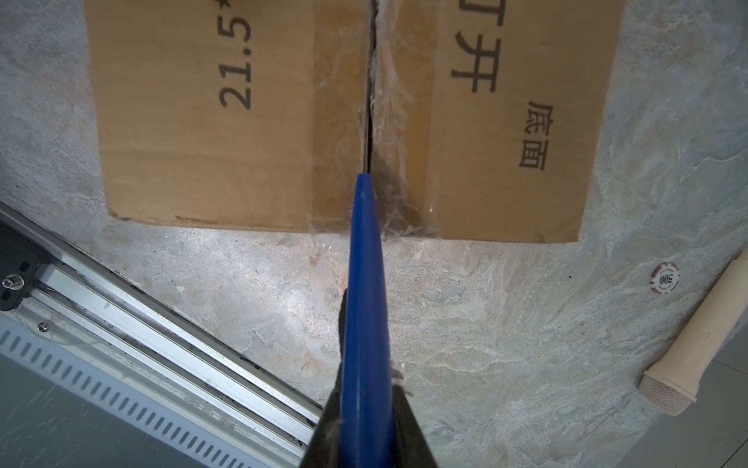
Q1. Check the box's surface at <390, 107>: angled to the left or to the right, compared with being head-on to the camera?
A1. to the right

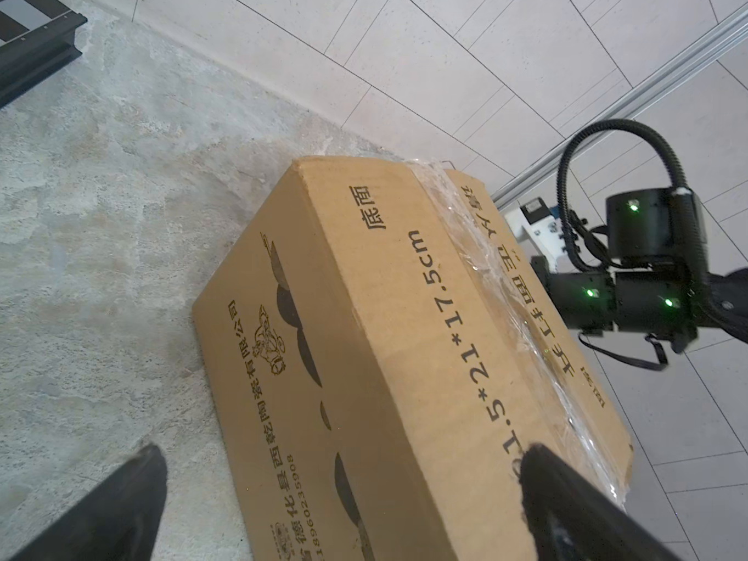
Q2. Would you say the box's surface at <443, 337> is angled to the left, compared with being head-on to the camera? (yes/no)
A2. no

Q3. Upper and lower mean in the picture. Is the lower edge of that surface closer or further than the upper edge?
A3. closer

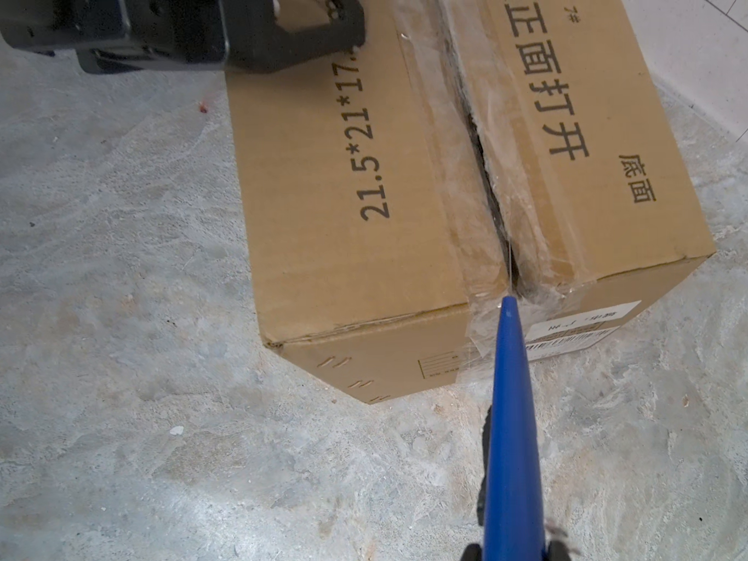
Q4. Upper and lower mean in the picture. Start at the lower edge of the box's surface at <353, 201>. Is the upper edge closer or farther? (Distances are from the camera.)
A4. farther

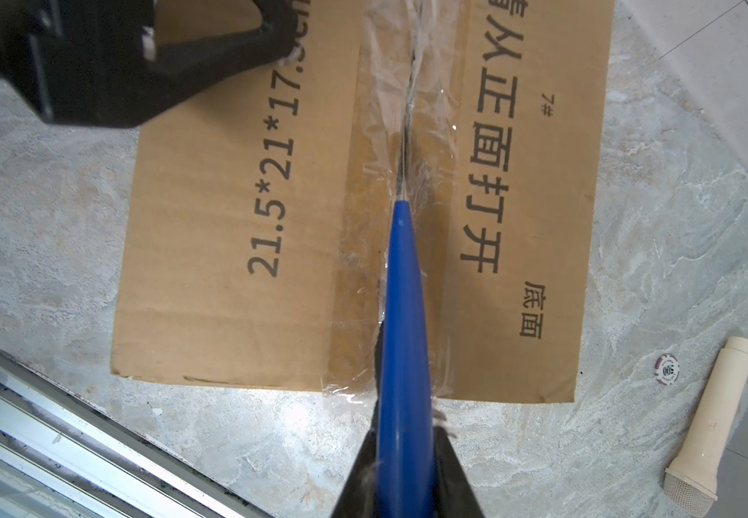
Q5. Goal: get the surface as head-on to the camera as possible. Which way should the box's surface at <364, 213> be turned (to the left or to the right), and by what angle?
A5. turn it 3° to the left

